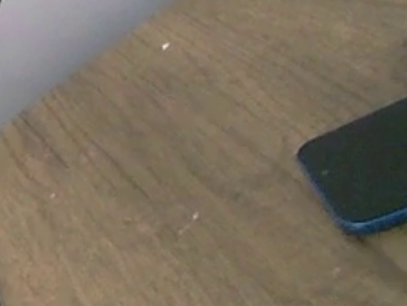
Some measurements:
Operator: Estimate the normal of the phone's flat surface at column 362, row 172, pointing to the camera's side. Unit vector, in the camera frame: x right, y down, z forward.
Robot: (-0.36, -0.67, -0.65)
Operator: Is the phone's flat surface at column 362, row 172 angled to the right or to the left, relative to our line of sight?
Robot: Left
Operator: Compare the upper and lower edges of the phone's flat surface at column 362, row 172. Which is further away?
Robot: Upper
